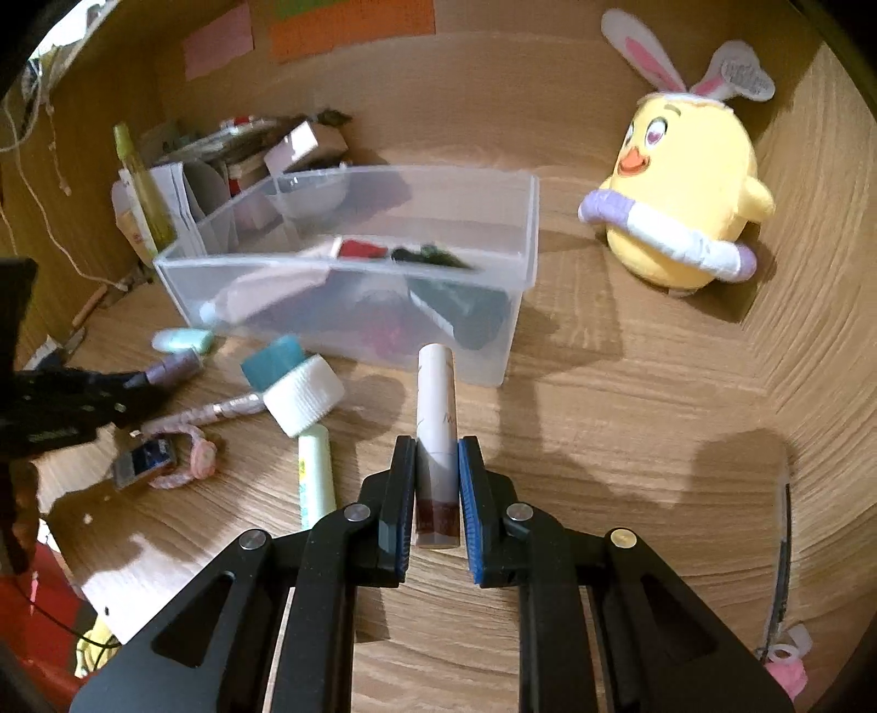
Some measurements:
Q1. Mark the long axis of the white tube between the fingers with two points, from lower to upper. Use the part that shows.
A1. (439, 548) and (436, 344)

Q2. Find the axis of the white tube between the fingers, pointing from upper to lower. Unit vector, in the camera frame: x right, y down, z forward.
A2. x=0.02, y=0.71, z=-0.70

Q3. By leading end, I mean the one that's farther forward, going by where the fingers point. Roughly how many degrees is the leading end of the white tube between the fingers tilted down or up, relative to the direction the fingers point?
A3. up by 32 degrees

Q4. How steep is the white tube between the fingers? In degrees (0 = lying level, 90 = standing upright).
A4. 2 degrees

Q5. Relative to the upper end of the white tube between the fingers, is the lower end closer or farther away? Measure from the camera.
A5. closer

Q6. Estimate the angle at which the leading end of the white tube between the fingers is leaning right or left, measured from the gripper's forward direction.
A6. 0 degrees

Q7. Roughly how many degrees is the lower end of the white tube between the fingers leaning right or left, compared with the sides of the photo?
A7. right by 1 degree

